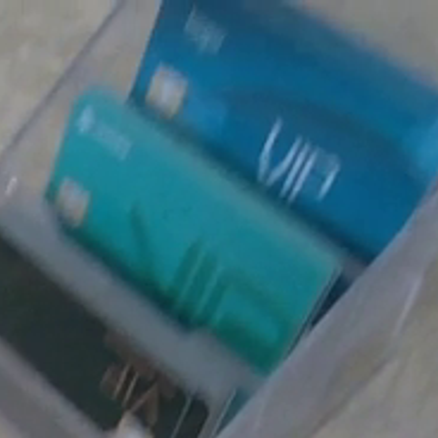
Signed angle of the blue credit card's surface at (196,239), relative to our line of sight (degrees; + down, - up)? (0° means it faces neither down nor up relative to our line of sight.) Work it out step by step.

Normal (right, down, forward): (-0.48, -0.03, -0.88)
Result: -1

